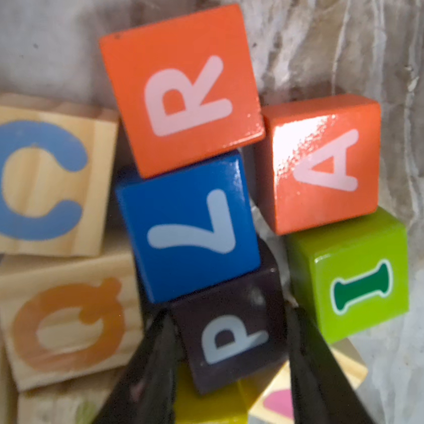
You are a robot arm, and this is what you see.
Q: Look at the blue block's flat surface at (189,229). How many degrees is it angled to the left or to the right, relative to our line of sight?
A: 8 degrees to the right
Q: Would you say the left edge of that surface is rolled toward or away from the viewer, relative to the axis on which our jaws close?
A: Toward the viewer
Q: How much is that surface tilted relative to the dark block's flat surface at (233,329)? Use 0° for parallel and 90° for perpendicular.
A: 1 degree
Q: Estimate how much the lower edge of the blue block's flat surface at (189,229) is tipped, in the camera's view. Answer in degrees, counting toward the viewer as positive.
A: -29
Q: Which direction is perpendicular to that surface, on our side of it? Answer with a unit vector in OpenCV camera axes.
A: [0.18, 0.44, -0.88]
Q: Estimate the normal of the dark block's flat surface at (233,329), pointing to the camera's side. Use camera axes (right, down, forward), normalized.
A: [0.15, 0.43, -0.89]
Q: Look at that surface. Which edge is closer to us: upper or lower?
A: The upper edge
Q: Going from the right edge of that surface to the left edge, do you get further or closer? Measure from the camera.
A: Closer
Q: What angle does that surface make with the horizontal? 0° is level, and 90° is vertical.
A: 2 degrees
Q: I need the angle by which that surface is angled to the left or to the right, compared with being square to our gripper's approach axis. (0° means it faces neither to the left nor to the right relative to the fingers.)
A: 13 degrees to the right
